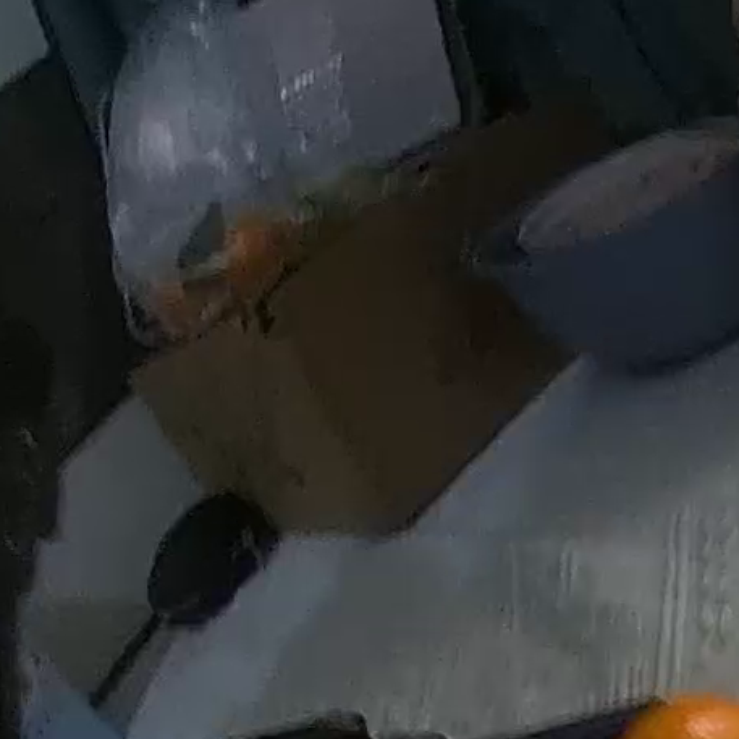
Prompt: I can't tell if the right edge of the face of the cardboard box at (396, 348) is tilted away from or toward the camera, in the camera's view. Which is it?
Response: away from the camera

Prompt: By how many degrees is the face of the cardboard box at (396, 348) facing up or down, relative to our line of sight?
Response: 6 degrees up

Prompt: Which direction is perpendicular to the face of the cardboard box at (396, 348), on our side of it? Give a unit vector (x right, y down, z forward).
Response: x=0.47, y=-0.07, z=-0.88

